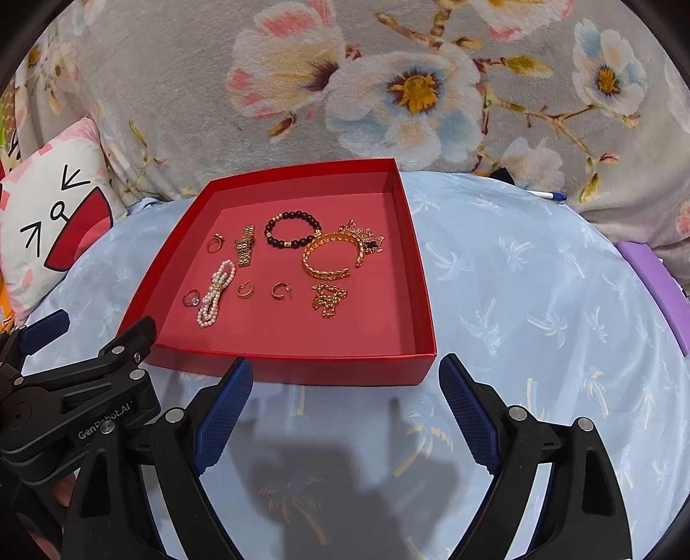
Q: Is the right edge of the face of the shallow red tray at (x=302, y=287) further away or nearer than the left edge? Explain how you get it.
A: Normal (right, down, forward): [-0.09, -0.63, -0.77]
Result: Nearer
